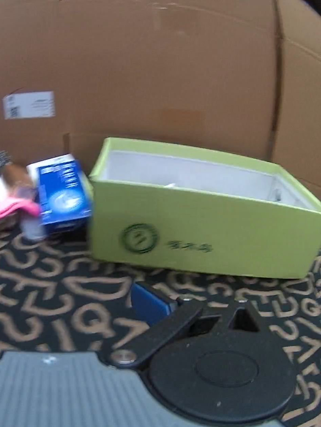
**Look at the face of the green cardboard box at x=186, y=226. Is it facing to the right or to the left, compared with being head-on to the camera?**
right

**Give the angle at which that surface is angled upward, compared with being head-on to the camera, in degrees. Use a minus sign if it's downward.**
-33

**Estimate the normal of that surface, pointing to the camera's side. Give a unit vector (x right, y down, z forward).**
[0.07, 0.50, -0.86]

